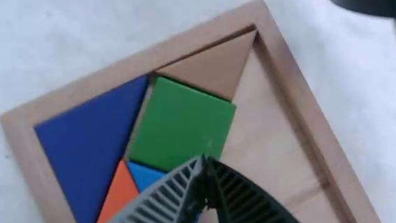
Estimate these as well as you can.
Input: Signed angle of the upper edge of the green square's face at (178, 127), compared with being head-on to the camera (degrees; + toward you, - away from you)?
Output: -5
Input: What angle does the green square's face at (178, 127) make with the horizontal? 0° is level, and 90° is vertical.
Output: 3 deg
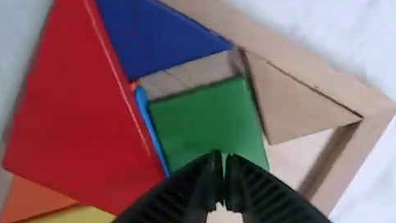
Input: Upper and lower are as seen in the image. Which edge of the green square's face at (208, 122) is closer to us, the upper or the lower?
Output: the upper edge
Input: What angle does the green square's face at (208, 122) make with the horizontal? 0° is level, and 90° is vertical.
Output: 2 deg
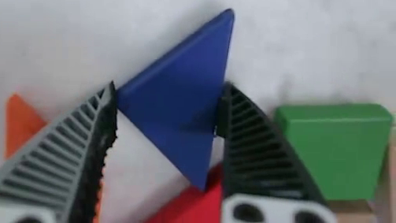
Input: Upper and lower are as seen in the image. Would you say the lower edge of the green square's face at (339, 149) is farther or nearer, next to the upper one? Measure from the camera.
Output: farther
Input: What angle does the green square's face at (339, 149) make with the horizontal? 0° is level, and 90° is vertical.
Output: 1 deg
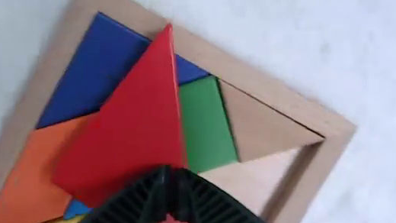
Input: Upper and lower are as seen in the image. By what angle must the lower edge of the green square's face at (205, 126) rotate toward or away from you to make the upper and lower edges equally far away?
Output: turn it 6 deg toward me
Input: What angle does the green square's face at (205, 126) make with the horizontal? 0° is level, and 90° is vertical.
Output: 1 deg
